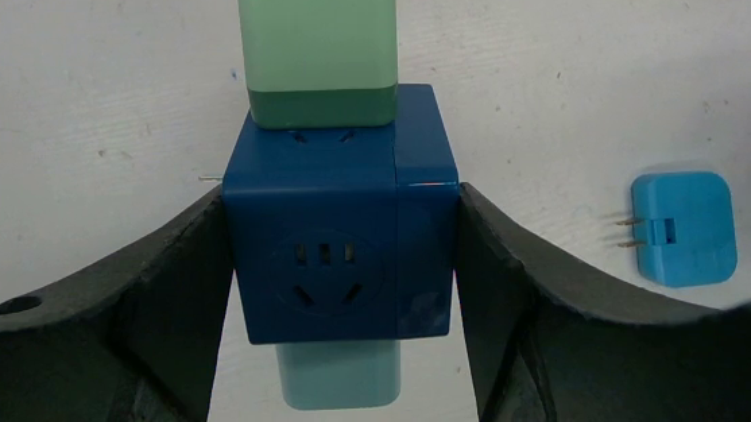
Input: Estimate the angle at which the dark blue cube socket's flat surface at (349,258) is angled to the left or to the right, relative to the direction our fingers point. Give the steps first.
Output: Normal (right, down, forward): (0.05, 0.53, -0.84)
Fingers: (-0.01, -0.86, 0.50)
Result: Right by 3°.
